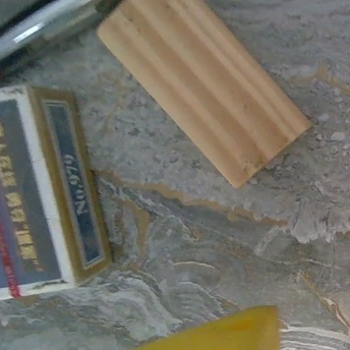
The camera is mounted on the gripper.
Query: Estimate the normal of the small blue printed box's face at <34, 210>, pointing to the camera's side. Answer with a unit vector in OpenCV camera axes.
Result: [-0.34, 0.11, -0.93]
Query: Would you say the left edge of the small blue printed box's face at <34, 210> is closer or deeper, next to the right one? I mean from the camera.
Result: Deeper.
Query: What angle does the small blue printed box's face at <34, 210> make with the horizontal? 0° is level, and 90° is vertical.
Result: 1°.
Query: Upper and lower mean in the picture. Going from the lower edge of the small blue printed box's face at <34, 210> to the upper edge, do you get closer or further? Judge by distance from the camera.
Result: Closer.
